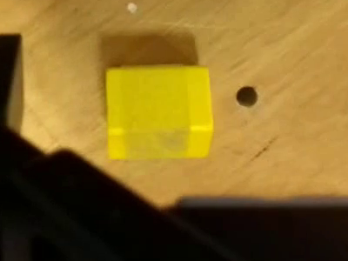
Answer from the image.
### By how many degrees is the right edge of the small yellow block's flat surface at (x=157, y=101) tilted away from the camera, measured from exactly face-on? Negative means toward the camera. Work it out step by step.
Normal (right, down, forward): (0.09, -0.18, -0.98)
Result: 4

